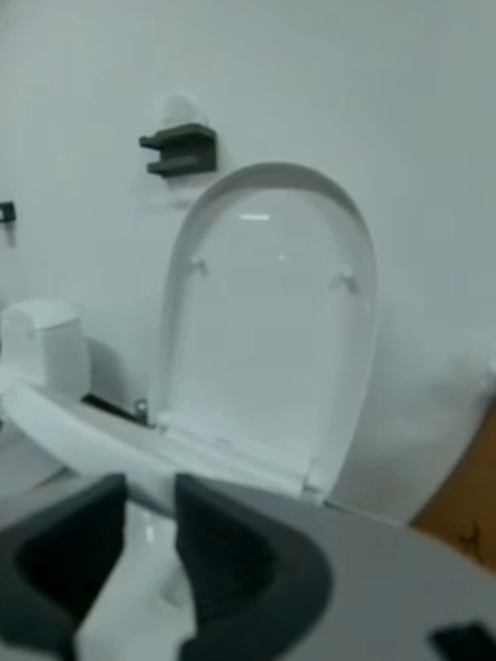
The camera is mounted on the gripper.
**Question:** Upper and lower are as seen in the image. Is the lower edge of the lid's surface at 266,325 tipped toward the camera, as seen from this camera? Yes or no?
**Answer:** no

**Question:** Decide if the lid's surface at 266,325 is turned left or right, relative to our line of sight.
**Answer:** left

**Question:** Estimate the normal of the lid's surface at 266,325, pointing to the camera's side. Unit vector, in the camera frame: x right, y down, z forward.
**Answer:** [-0.30, 0.15, -0.94]

